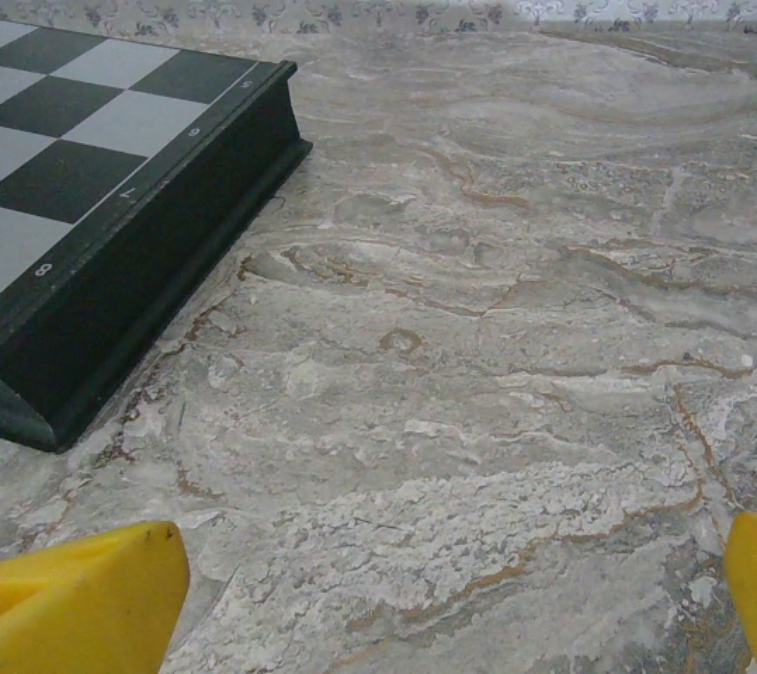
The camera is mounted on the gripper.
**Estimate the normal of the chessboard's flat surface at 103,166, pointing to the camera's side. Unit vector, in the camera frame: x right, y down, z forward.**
x=-0.09, y=-0.62, z=-0.78

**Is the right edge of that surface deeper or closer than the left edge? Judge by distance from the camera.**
Closer.

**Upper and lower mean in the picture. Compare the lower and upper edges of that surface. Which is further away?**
The upper edge.

